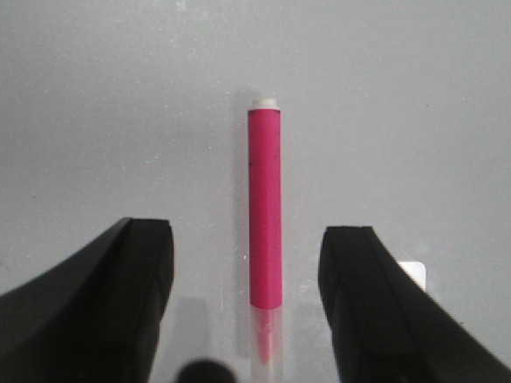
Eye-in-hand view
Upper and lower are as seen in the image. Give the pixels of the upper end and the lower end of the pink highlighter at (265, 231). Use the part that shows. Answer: (264, 99) and (267, 382)
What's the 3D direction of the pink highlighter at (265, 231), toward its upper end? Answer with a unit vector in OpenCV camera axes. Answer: x=-0.01, y=-0.98, z=-0.22
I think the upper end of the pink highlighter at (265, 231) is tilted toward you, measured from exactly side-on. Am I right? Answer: Yep
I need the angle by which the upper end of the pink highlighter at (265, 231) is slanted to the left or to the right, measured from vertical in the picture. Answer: To the left by 1 degree
